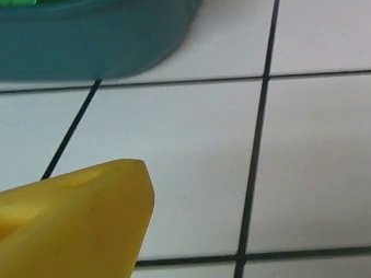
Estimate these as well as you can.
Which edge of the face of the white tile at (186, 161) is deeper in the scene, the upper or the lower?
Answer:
The upper edge
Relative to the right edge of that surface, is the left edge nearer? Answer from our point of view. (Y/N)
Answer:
N
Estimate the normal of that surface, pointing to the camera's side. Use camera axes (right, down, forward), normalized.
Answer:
[-0.29, -0.59, -0.75]
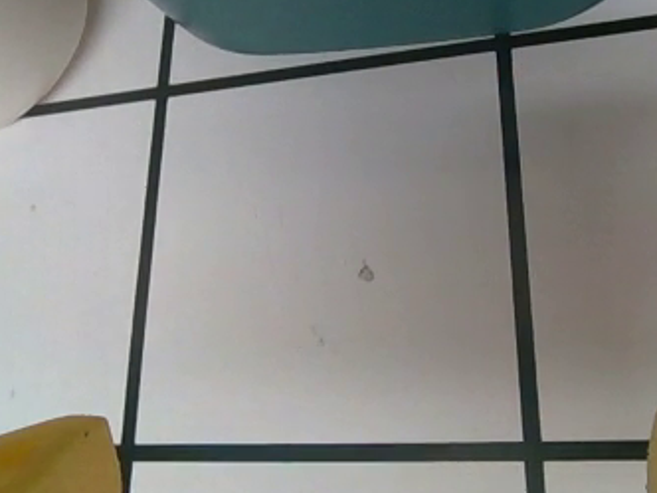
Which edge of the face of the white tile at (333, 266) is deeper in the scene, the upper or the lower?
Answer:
The upper edge
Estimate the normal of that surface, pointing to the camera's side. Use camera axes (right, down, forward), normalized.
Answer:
[-0.32, -0.25, -0.91]
